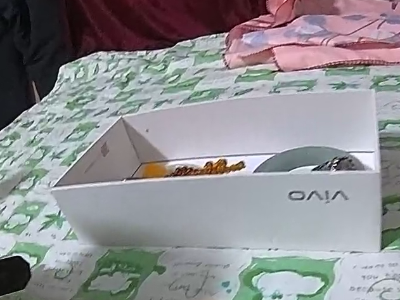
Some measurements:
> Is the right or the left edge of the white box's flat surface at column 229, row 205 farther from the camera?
the left edge
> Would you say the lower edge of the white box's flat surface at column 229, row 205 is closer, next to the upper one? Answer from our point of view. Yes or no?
no
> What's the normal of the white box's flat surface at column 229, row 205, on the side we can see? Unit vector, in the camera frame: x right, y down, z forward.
[-0.35, 0.49, -0.80]
